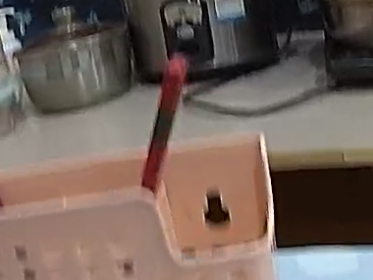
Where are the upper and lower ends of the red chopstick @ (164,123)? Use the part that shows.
(180,55) and (147,191)
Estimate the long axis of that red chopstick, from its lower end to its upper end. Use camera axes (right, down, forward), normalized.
x=0.21, y=-0.77, z=-0.60
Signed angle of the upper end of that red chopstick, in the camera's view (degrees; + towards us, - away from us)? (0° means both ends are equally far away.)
36
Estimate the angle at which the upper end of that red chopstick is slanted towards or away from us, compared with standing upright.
towards us by 23 degrees
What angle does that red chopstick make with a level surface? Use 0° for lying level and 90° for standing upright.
59 degrees
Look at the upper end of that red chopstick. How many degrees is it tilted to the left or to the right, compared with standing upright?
to the right by 22 degrees
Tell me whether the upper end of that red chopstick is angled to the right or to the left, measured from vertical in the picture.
to the right
